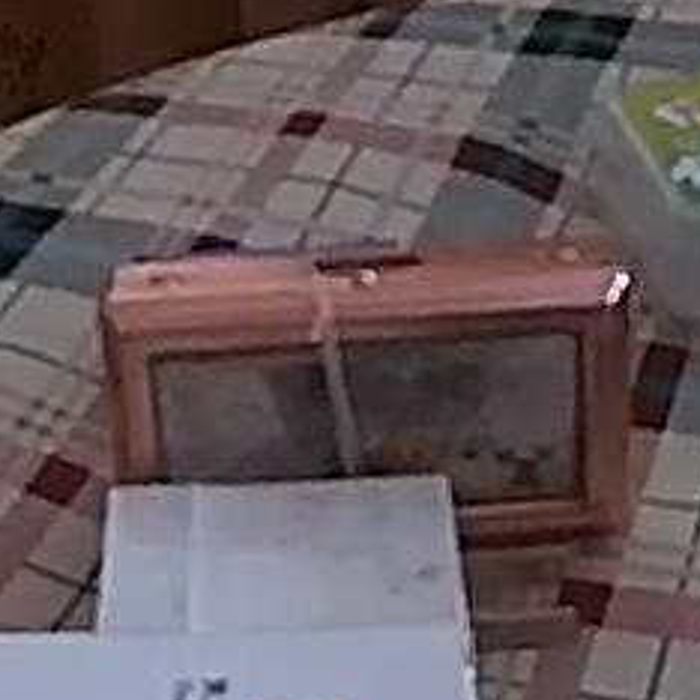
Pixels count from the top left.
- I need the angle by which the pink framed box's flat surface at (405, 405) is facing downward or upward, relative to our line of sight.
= Down by 27 deg.
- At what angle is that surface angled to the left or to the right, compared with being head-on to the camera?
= Right by 5 deg.
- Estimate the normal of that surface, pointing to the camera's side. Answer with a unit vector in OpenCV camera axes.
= [0.05, 0.42, -0.91]
